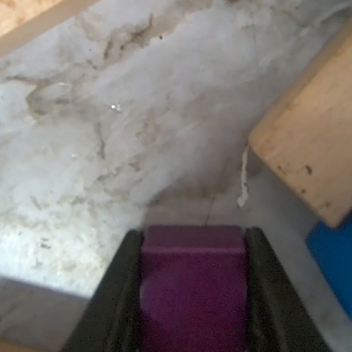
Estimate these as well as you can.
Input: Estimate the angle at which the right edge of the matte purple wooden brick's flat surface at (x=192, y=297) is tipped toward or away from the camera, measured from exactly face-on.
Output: 1° toward.
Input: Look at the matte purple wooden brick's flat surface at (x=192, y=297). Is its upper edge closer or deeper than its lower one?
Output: Closer.
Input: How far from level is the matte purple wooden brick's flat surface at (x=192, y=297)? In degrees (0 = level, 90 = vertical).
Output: 3°.
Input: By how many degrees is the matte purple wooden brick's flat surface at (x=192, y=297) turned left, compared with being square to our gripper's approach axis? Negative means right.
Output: 1
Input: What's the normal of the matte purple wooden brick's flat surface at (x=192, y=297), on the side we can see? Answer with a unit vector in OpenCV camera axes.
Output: [-0.07, 0.24, -0.97]
